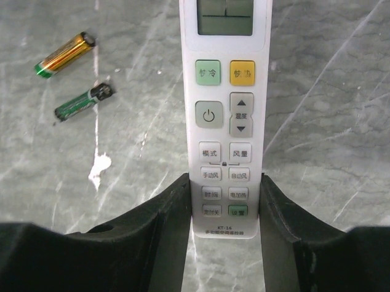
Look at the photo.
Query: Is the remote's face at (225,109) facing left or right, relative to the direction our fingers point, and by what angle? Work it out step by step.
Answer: Normal (right, down, forward): (-0.15, 0.40, -0.90)
Fingers: (0.10, -0.76, 0.64)
Result: 0 degrees
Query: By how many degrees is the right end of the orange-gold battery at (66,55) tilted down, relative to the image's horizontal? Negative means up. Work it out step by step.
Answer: Ends: right (93,36); left (38,75)
Result: -35
